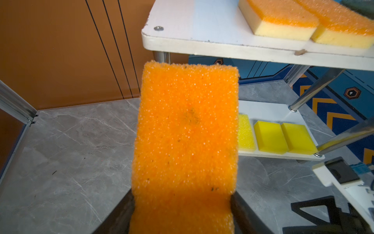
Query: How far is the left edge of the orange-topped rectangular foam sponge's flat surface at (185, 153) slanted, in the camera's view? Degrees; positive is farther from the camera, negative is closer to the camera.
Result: -2
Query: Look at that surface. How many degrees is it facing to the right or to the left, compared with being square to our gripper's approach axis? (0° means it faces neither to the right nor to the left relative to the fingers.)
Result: 0 degrees.
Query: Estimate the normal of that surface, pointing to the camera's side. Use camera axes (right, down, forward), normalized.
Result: [0.05, -0.16, -0.99]
